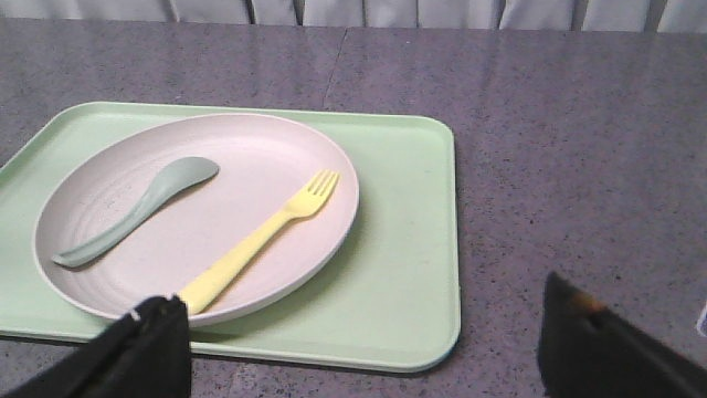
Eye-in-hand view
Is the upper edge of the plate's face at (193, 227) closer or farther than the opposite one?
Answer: Farther.
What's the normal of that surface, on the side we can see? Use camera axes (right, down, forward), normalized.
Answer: x=0.02, y=-0.74, z=-0.68
